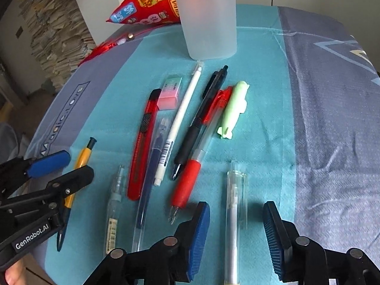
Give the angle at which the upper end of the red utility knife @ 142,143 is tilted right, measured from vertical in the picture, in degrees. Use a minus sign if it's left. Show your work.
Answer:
Ends: upper 157,88; lower 133,200
Result: 12
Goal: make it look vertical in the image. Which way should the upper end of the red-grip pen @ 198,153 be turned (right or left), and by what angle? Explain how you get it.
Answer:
Ends: upper 228,85; lower 172,223
Result: Turn it 22° left
